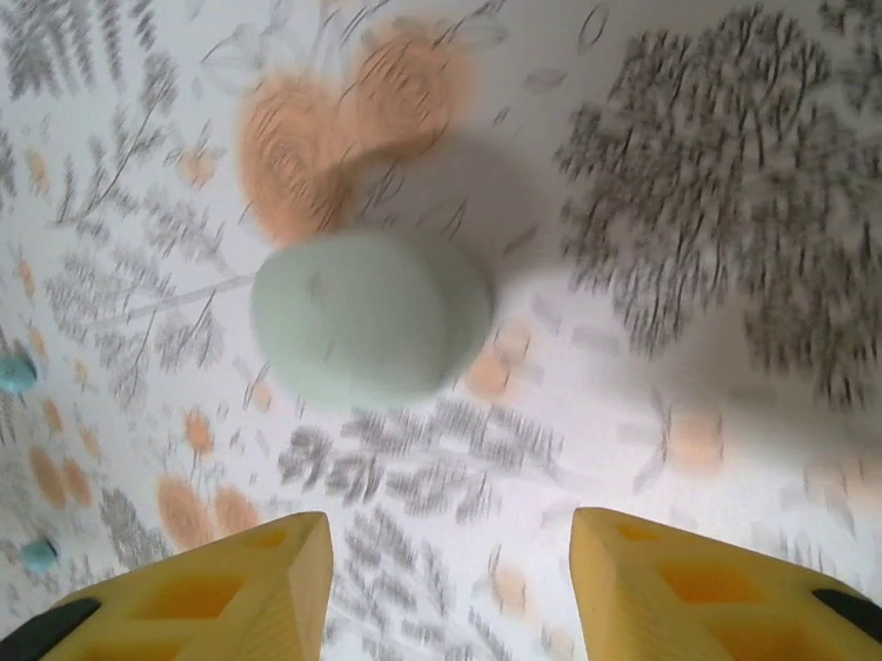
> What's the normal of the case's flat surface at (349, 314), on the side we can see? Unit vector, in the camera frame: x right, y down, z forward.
[-0.51, 0.19, -0.84]
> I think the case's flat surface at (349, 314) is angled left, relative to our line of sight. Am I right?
Yep.
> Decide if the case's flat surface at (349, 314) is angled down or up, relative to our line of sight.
Down.
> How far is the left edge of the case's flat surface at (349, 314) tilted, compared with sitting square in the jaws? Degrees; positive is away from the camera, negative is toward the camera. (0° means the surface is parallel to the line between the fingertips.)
31
